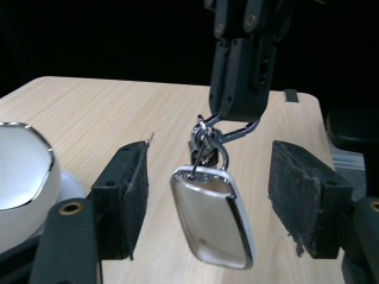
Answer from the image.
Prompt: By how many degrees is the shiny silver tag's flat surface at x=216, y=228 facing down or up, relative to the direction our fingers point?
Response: 5 degrees down

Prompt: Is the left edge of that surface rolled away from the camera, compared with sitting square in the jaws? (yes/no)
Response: Yes

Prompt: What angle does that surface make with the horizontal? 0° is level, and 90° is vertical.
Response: 74 degrees

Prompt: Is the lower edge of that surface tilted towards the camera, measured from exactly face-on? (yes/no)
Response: No

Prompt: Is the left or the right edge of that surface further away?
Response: Left

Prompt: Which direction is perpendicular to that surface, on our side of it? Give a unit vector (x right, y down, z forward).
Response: x=-0.25, y=0.38, z=-0.89

